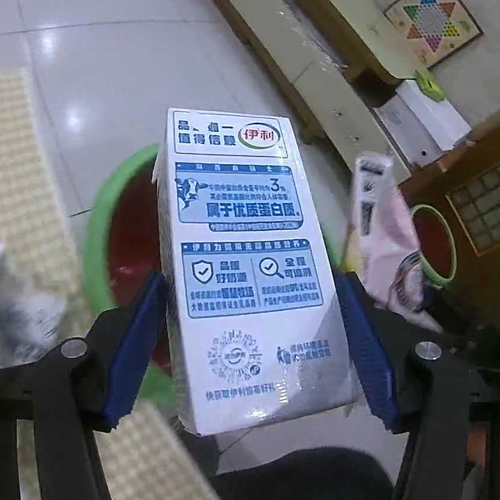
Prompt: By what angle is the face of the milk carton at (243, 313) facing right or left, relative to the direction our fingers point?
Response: 17° right.

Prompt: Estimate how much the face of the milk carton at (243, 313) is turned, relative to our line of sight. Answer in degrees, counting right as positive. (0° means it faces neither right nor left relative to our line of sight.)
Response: 13

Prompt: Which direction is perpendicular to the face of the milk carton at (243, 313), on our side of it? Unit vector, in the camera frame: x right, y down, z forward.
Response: (0.24, -0.18, -0.95)

